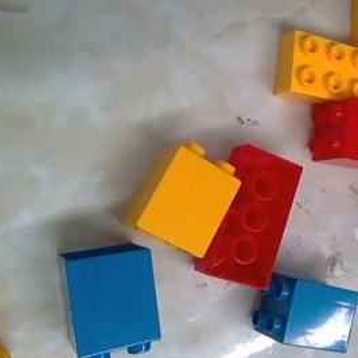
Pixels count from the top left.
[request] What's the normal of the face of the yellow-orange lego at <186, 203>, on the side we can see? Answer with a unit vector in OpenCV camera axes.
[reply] x=0.27, y=-0.04, z=-0.96
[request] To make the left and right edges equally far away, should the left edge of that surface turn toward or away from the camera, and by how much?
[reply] turn it away from the camera by 17°
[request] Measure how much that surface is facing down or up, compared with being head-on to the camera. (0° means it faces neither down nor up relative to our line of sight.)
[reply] 0°
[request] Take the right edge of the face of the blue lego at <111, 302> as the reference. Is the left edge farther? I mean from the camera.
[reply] no
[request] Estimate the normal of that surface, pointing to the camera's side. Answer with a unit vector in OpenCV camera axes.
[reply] x=0.27, y=-0.02, z=-0.96
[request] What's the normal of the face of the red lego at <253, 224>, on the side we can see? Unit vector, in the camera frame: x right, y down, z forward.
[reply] x=0.23, y=-0.06, z=-0.97
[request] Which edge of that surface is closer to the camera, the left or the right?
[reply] the left edge
